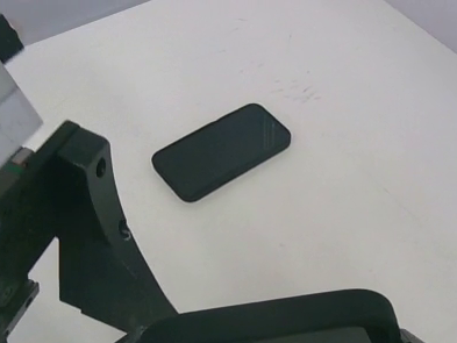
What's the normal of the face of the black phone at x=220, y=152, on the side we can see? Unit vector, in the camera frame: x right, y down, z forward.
(-0.01, -0.65, -0.76)
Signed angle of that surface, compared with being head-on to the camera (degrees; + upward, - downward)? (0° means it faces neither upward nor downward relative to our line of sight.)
43
